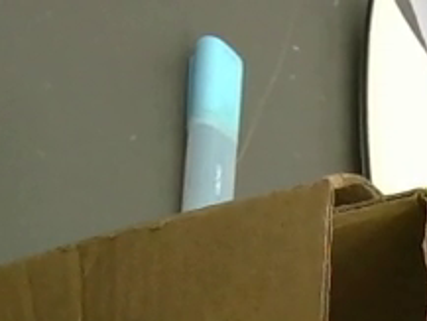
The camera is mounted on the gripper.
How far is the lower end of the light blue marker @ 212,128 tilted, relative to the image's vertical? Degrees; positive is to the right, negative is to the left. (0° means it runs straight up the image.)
-2
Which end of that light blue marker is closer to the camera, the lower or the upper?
the lower end
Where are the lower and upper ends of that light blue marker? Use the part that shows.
209,213 and 216,37
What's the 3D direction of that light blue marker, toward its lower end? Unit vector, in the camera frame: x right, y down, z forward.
[-0.08, 0.85, -0.52]
